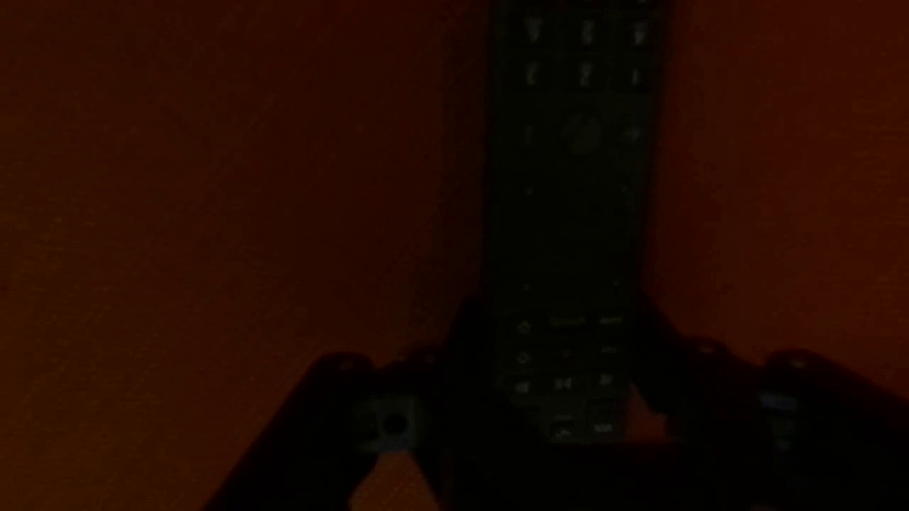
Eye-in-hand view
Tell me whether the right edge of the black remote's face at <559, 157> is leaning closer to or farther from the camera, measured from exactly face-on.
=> Farther
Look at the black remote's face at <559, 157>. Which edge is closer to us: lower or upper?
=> Upper
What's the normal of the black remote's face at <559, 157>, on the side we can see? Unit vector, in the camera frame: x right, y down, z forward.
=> x=0.13, y=0.31, z=-0.94
